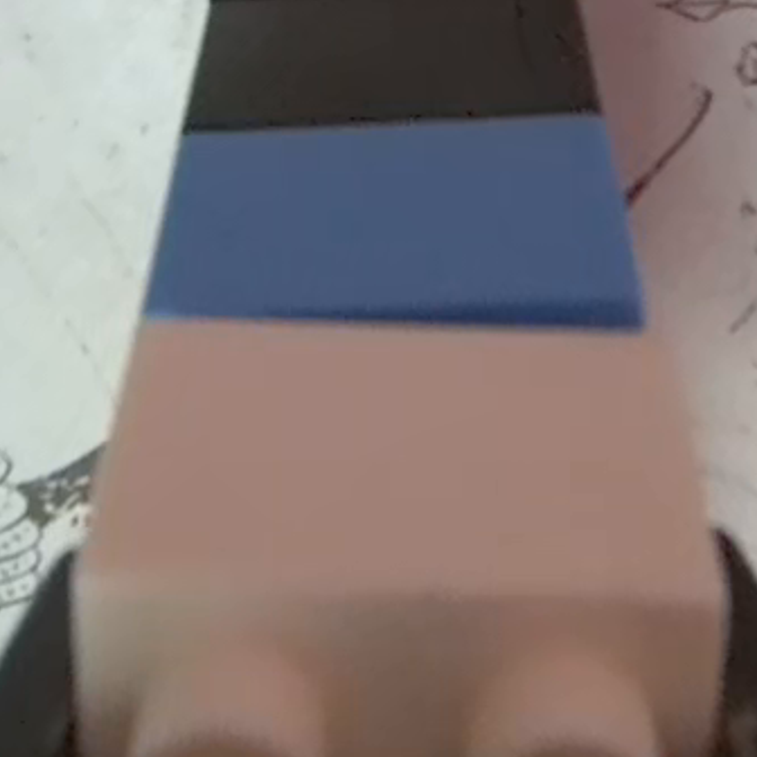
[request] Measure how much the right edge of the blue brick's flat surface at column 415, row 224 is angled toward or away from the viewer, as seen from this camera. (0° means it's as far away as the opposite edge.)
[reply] Away by 3°
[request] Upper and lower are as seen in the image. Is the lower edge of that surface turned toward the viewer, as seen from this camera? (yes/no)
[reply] Yes
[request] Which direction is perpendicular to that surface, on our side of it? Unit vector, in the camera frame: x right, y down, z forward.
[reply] [0.02, -0.78, -0.62]
